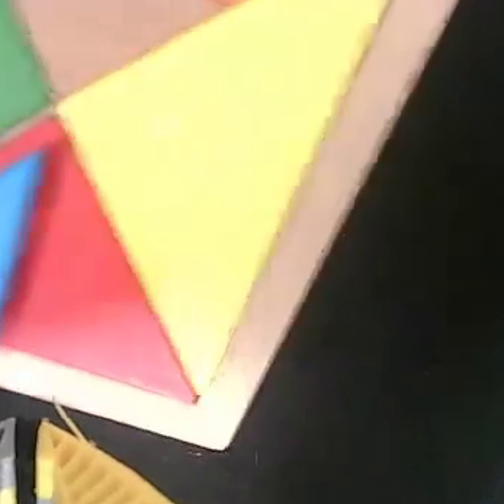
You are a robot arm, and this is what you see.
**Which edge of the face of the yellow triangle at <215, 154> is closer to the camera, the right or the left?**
left

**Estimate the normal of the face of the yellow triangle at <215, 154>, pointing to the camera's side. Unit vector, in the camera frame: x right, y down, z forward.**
(0.19, 0.25, -0.95)

